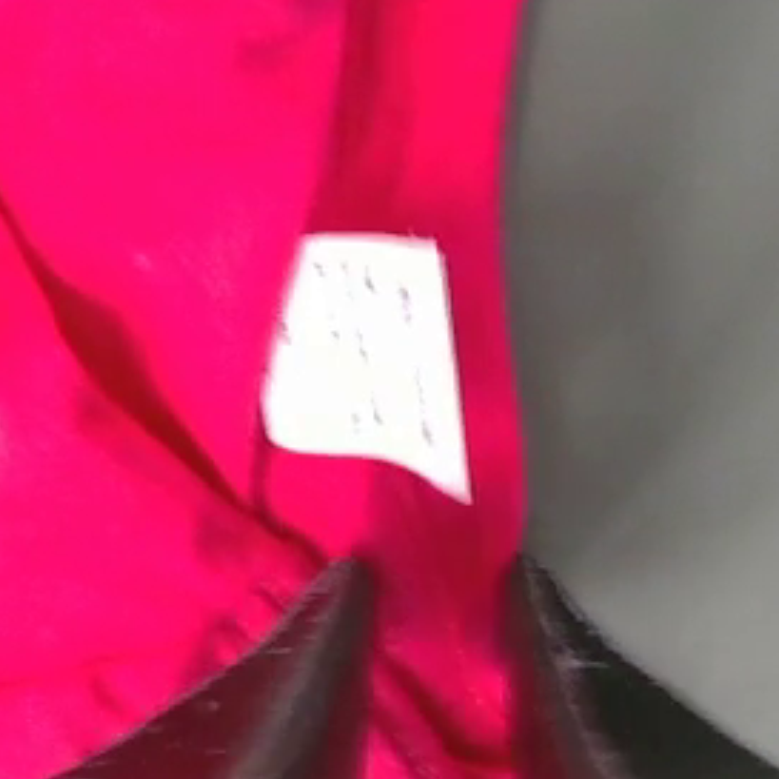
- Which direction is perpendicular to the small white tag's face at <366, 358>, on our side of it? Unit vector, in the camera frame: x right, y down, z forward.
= [-0.10, 0.44, -0.89]
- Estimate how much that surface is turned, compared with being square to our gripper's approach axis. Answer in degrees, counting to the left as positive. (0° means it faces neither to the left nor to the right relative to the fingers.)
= 3
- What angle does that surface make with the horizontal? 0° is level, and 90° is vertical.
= 2°
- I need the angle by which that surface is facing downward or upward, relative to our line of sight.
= 25° downward
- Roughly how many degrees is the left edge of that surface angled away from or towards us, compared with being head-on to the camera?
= 8° away from us
